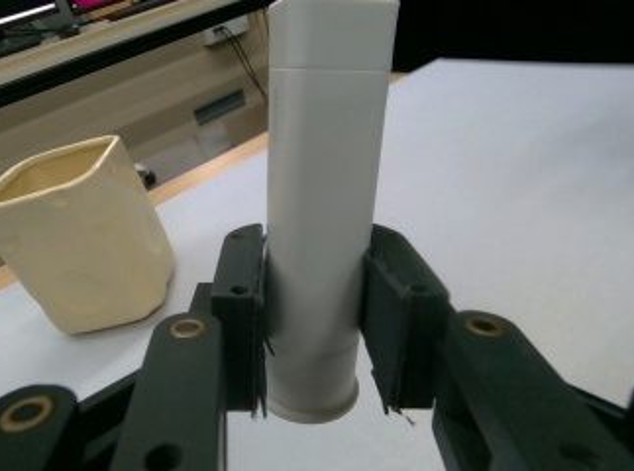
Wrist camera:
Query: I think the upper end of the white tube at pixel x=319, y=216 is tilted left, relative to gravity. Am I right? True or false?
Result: False
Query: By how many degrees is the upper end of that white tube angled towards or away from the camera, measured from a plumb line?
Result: Away by 15°
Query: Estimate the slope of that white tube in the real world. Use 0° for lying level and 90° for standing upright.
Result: 67°
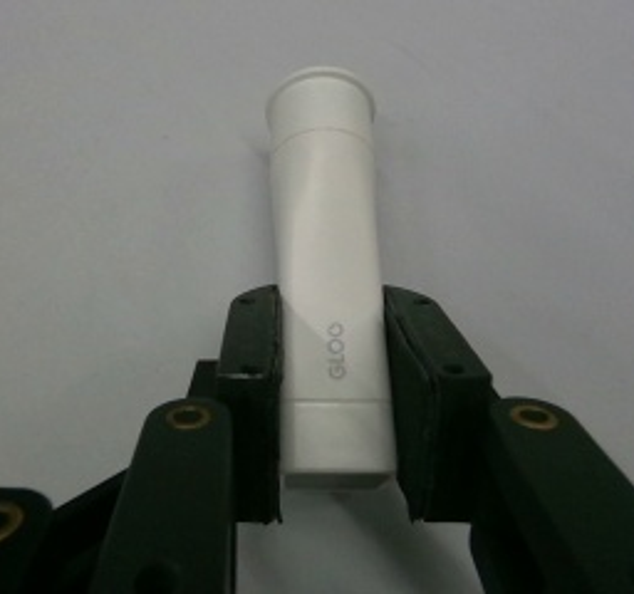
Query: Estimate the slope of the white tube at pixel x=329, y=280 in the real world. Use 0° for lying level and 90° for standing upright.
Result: 3°
